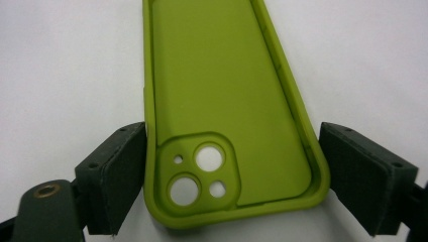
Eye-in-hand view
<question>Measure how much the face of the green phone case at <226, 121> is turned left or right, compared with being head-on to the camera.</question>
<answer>right by 4°</answer>
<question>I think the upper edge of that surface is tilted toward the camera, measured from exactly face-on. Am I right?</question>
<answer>nope</answer>
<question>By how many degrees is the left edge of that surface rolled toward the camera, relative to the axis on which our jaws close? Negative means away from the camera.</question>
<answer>0</answer>
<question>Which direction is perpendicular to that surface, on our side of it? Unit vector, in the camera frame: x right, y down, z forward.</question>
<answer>x=0.01, y=-0.42, z=-0.91</answer>
